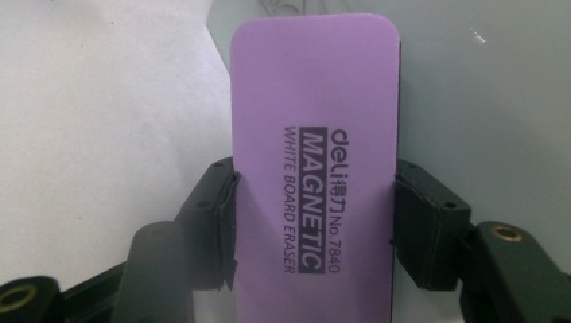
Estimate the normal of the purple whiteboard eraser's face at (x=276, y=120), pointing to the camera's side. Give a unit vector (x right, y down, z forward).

x=-0.08, y=0.10, z=-0.99

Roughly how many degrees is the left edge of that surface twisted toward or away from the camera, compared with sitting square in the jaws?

5° away

